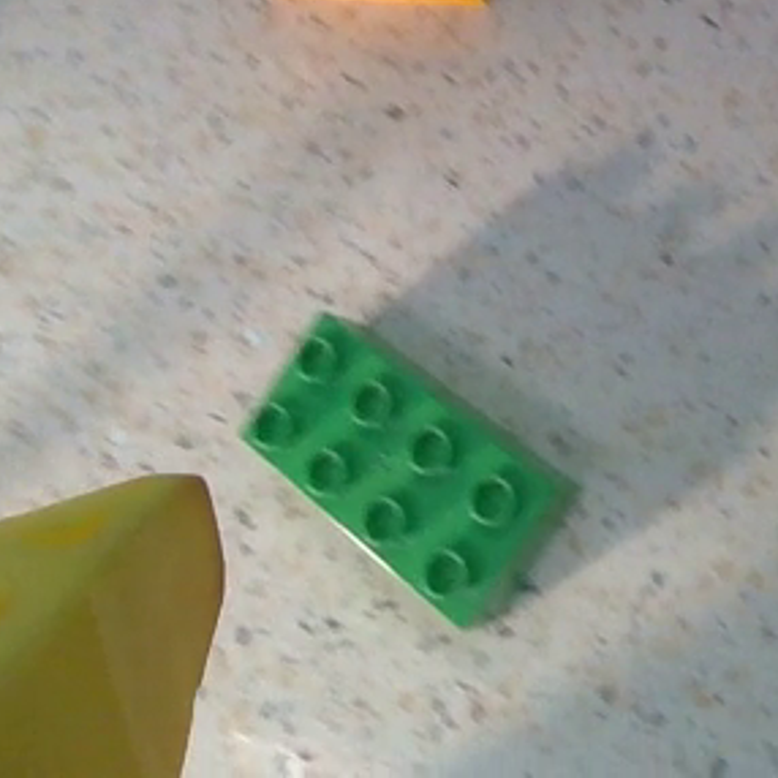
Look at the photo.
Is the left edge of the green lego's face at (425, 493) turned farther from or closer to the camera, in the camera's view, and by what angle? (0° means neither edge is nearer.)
23 degrees farther.

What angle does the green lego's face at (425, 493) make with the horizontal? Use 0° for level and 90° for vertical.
3 degrees.

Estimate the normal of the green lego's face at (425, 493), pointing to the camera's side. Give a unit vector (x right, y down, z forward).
(-0.42, -0.14, -0.90)

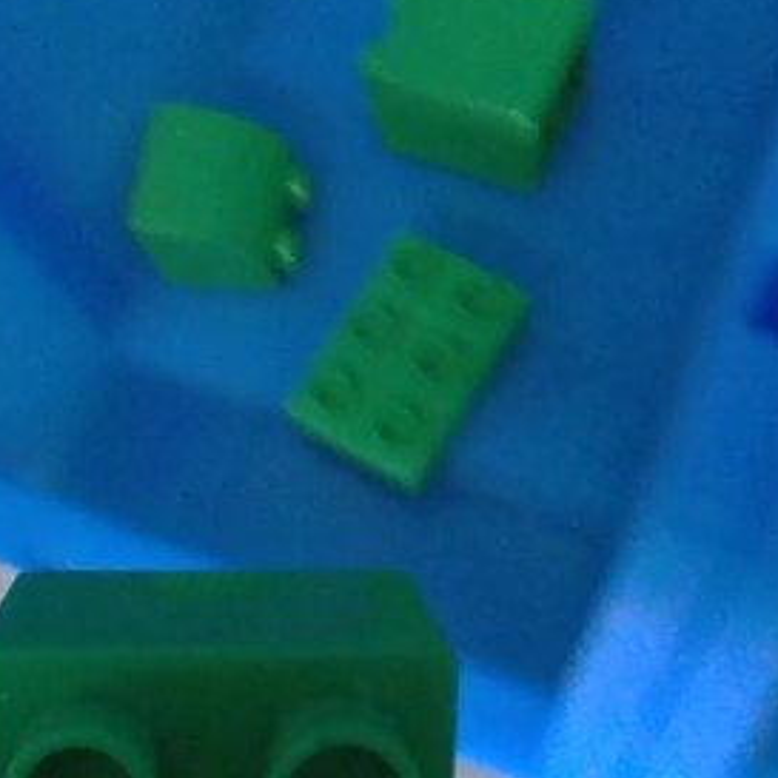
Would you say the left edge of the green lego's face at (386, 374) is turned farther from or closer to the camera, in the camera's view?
Farther.

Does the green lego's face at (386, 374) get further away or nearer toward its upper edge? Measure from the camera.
Further away.

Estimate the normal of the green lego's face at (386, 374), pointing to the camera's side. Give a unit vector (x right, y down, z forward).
(-0.18, -0.25, -0.95)

